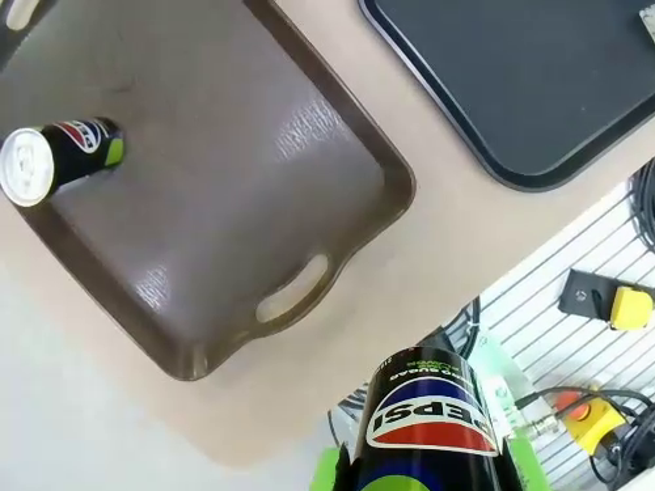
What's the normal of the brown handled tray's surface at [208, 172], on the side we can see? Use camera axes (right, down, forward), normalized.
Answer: [-0.03, 0.28, -0.96]
